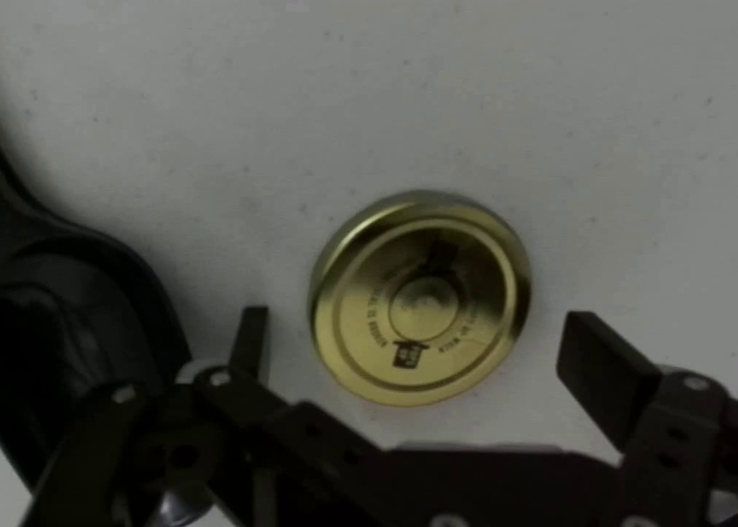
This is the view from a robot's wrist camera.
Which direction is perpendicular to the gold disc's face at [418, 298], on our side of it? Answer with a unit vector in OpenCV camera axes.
x=0.23, y=0.35, z=-0.91
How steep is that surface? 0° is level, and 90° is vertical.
0 degrees
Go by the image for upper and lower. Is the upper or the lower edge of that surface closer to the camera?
upper
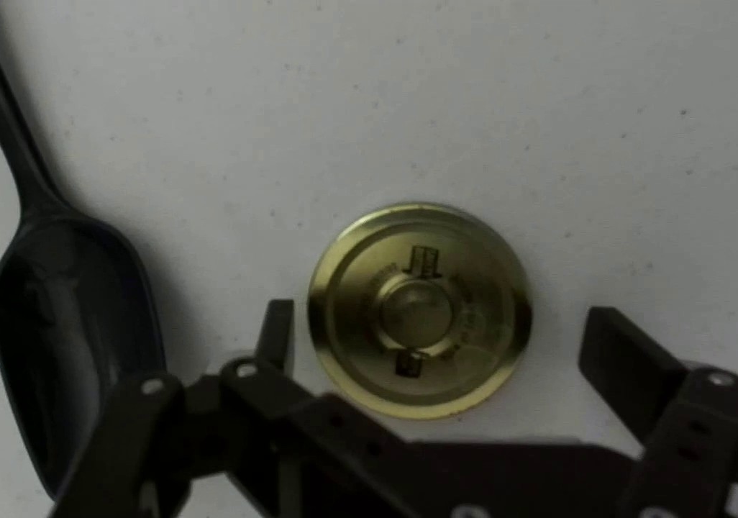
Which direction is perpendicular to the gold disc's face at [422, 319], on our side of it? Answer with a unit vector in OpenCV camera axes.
x=-0.06, y=0.14, z=-0.99
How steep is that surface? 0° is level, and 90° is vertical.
0 degrees
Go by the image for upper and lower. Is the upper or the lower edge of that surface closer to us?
upper
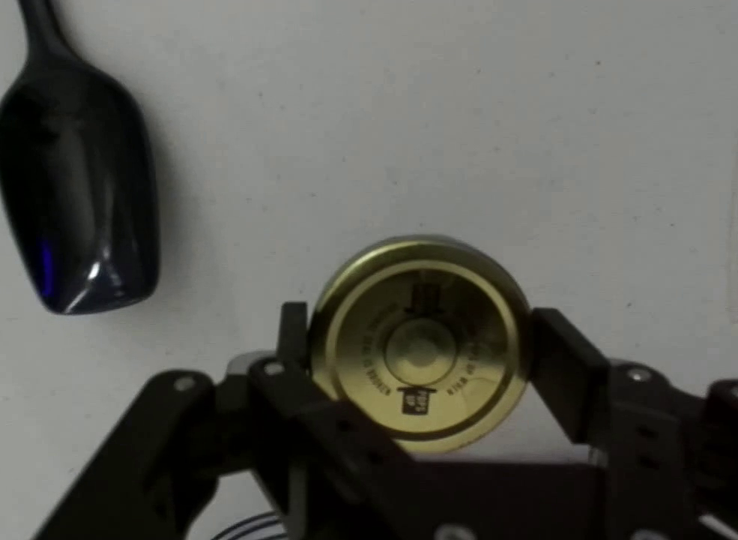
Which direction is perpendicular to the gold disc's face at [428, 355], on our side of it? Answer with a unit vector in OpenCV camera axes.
x=0.07, y=0.26, z=-0.96
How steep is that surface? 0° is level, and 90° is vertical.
1 degree
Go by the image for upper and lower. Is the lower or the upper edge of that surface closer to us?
upper
